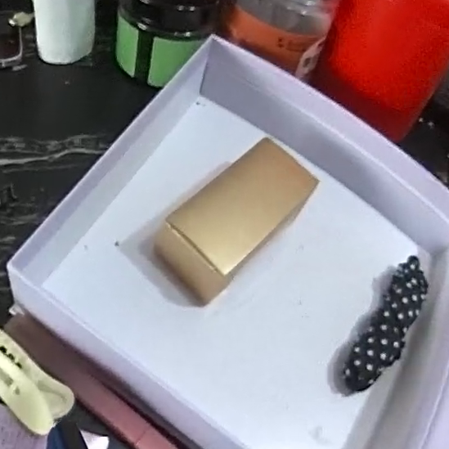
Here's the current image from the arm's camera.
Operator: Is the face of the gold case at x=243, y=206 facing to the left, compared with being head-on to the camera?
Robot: No
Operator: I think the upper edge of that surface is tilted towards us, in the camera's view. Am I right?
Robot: No
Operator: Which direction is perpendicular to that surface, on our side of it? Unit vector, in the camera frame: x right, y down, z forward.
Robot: [0.29, -0.52, -0.81]
